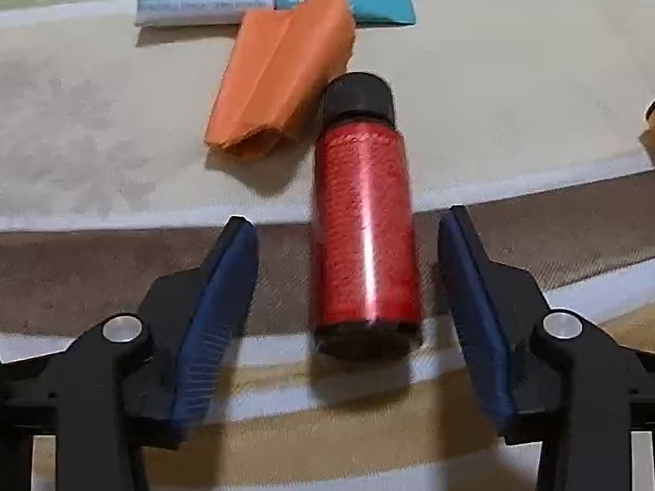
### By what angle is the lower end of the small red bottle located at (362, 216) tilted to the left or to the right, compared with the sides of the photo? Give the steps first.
Ends: lower (364, 360); upper (359, 71)
Result: 1 degree right

